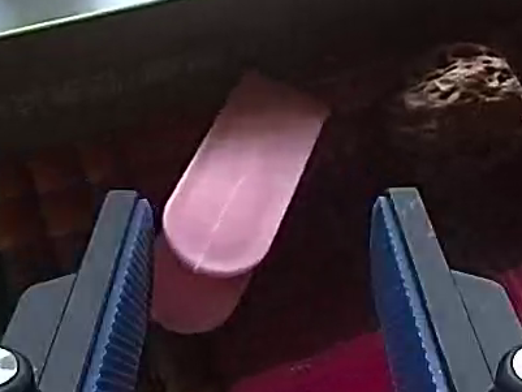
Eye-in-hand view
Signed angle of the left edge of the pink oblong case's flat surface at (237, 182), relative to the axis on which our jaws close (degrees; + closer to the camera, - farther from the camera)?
8
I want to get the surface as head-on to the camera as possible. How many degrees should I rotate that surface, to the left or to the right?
Turn it to the left by 8 degrees
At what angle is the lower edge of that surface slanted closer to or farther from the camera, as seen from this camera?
Closer to the camera by 32 degrees
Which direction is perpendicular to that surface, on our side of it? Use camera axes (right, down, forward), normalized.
(0.15, -0.52, -0.84)
